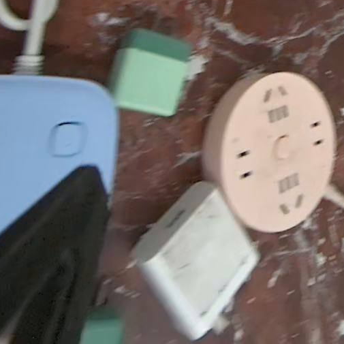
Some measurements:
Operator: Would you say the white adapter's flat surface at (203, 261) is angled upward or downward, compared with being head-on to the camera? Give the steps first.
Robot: Normal (right, down, forward): [0.41, 0.10, -0.91]
Result: downward
